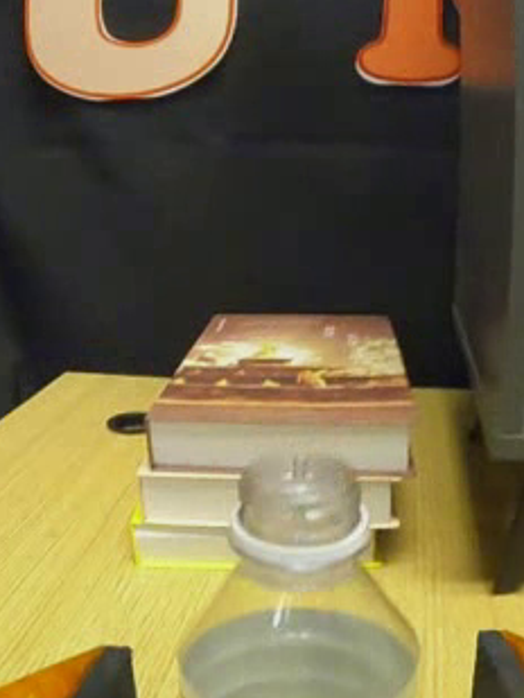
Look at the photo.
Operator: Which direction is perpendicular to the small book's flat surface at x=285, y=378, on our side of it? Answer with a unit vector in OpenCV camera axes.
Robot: [-0.03, -0.94, -0.35]
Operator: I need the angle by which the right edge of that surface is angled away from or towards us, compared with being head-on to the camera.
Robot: Towards us by 3 degrees.
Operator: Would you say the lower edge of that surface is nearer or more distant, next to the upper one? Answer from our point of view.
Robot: Nearer.
